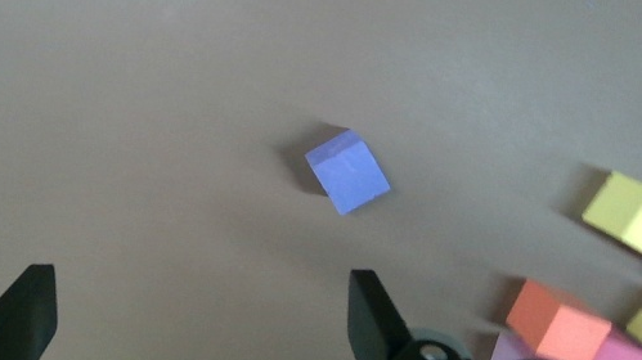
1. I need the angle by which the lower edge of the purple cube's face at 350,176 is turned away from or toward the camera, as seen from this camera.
17 degrees away from the camera
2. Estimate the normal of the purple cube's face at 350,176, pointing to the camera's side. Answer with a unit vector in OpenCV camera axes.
x=0.17, y=0.29, z=-0.94
